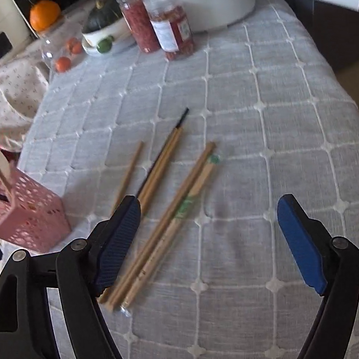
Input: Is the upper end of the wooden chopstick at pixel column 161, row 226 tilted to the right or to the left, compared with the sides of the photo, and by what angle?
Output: 32° right
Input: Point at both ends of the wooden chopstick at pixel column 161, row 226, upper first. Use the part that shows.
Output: column 213, row 142 and column 109, row 308
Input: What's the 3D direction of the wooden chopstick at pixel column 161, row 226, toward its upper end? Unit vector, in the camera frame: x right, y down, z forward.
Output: (0.53, -0.83, 0.20)
